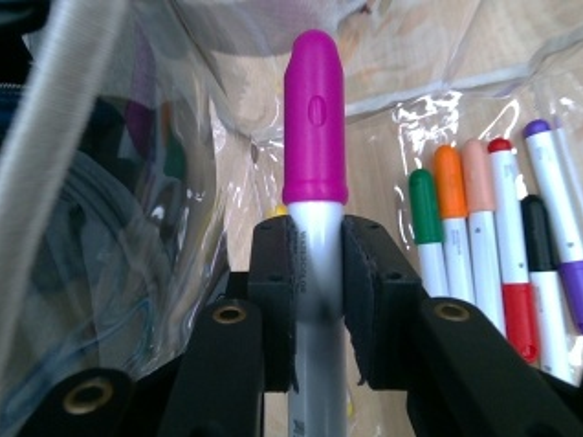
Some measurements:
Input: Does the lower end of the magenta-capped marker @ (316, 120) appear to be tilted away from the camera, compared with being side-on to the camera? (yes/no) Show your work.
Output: Ends: lower (314, 203); upper (319, 30)
Axis, upper to lower (right, down, forward): [-0.04, 0.99, -0.10]
Result: no
